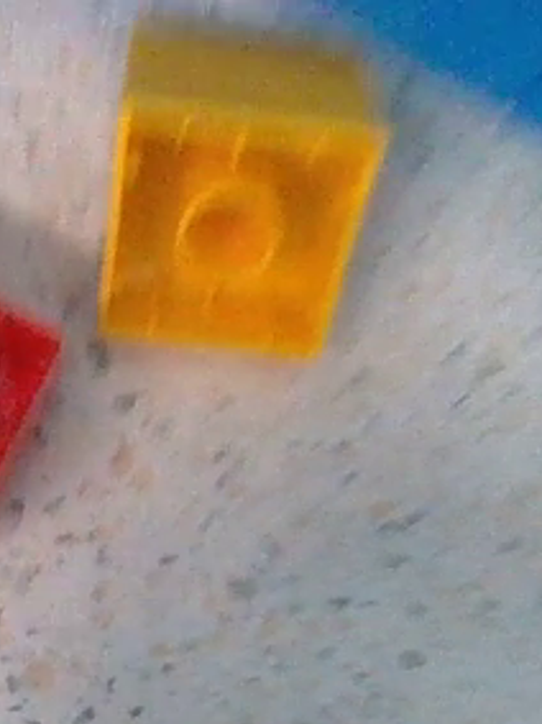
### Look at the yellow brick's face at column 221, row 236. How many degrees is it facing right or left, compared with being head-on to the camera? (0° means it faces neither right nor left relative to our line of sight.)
2 degrees right

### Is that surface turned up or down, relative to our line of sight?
down

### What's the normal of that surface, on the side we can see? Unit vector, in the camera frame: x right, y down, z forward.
x=0.08, y=0.51, z=-0.86

